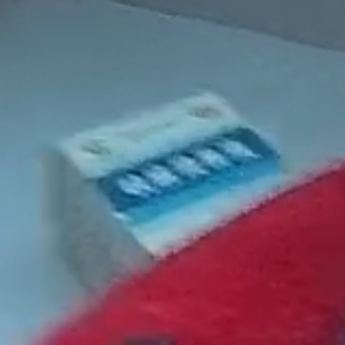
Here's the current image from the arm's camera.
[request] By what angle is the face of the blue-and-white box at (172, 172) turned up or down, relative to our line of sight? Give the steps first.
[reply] Normal (right, down, forward): (0.06, -0.77, -0.64)
Result: 50 degrees up.
